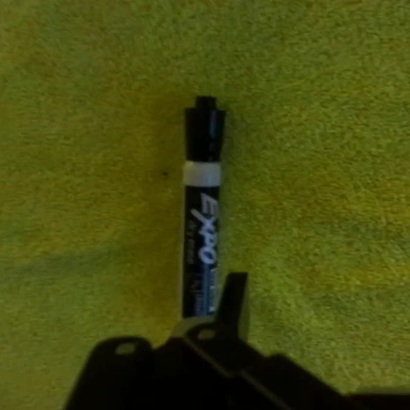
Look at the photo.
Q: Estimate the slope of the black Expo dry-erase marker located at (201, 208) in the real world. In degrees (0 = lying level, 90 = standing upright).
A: 3 deg.
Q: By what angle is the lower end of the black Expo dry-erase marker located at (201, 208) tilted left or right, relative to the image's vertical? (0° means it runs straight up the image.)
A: Left by 3 deg.
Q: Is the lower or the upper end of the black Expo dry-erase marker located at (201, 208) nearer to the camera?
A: Upper.
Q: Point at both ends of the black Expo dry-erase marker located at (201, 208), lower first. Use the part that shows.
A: (195, 318) and (207, 96)
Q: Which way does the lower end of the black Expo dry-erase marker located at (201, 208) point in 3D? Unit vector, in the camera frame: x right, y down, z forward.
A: [-0.06, 0.98, 0.16]
